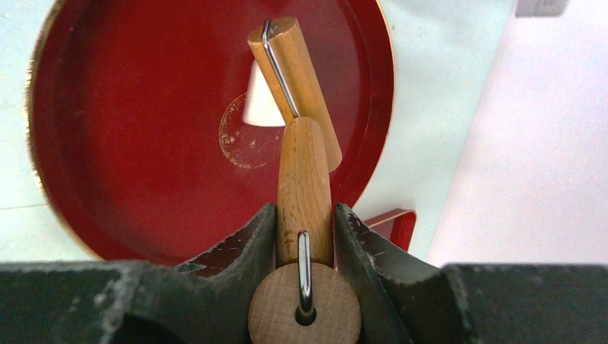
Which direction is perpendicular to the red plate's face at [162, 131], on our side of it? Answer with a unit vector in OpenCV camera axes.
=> (0.59, 0.37, -0.72)
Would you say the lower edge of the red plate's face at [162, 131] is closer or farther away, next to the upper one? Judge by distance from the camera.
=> Farther away.
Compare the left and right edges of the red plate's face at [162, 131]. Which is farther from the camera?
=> The right edge.
